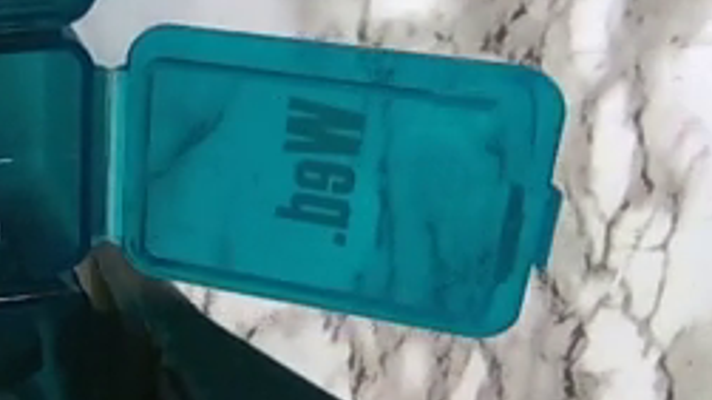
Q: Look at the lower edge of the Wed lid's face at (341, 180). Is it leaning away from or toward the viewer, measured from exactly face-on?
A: Away from the viewer
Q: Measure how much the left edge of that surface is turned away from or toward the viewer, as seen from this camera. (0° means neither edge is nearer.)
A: 6° away from the viewer
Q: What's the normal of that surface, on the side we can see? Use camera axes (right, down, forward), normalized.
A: [-0.09, 0.47, -0.88]
